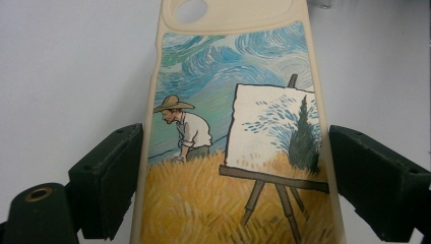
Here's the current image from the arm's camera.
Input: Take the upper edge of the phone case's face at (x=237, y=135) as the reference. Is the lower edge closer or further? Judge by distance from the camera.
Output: Closer
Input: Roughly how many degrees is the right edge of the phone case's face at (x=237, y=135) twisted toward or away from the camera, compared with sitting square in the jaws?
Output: Toward by 1°
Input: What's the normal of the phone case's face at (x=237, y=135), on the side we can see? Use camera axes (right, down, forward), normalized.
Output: (-0.01, -0.38, -0.92)
